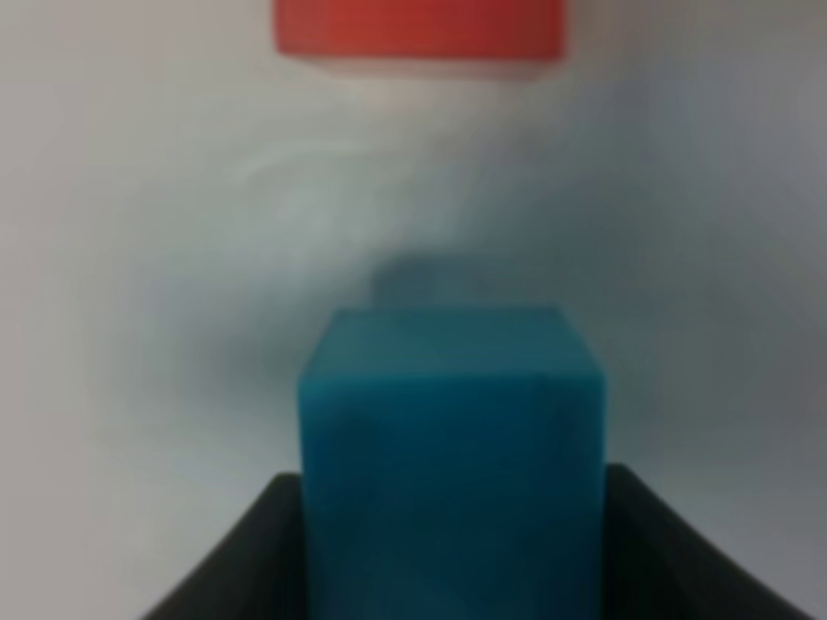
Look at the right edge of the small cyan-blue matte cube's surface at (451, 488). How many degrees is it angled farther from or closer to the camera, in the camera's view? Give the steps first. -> Normal (right, down, forward): [0.00, 0.17, -0.99]
Result: 3 degrees farther
